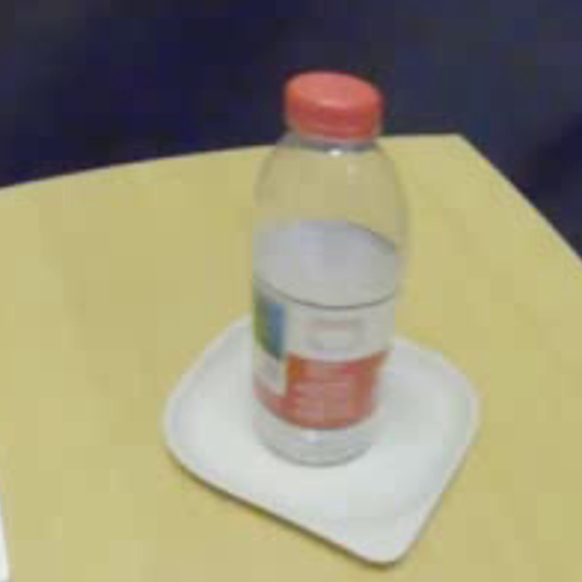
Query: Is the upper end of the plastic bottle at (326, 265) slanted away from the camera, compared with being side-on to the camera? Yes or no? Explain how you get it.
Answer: Ends: upper (331, 73); lower (306, 463)
Axis, lower to upper (right, down, forward): x=0.06, y=-0.84, z=-0.54
Result: no
